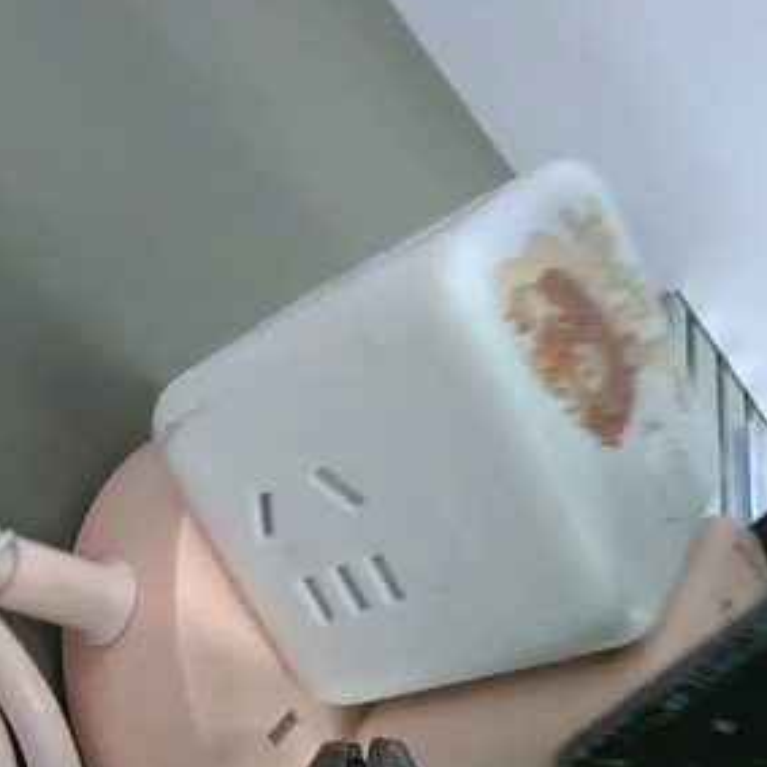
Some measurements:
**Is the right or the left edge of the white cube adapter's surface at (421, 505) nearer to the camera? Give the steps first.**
Normal (right, down, forward): x=-0.33, y=0.27, z=-0.90
Result: The right edge.

